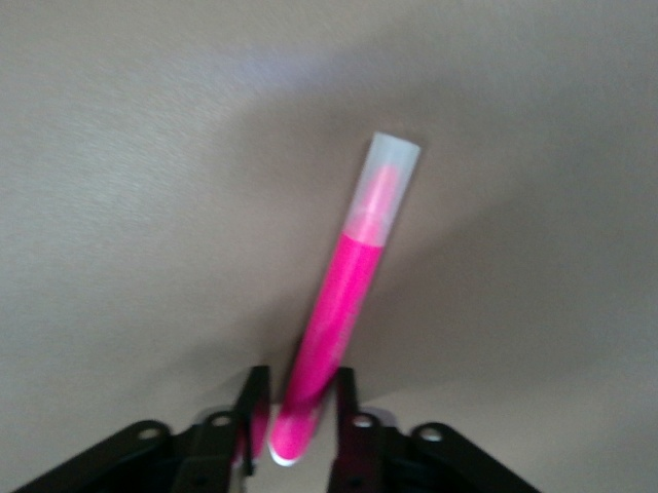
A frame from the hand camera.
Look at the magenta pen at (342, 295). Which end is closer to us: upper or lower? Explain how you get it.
Ends: upper (399, 139); lower (280, 464)
Axis, lower to upper (right, down, forward): (0.32, -0.93, -0.19)
Result: Upper.
